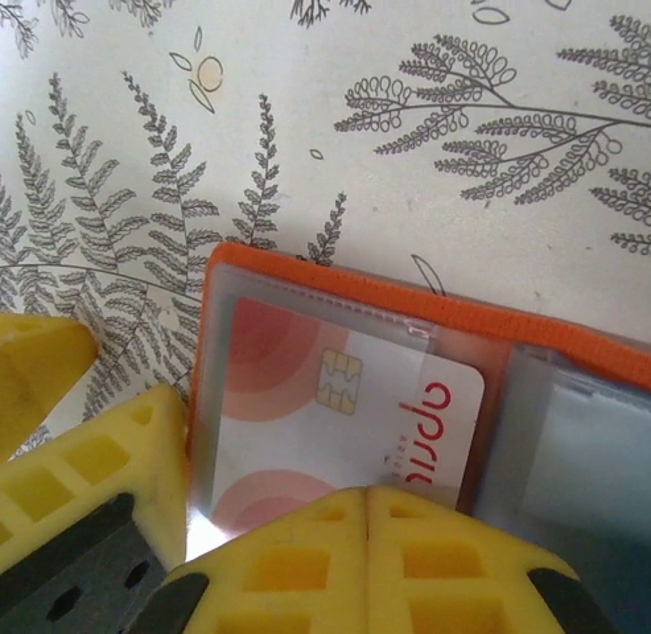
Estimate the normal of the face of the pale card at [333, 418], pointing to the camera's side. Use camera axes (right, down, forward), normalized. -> x=-0.52, y=0.14, z=-0.85
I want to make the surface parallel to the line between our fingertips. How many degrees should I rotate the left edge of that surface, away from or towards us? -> Turn it towards us by 27°
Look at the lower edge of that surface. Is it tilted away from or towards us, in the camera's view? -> Away from us
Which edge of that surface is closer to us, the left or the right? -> The right edge
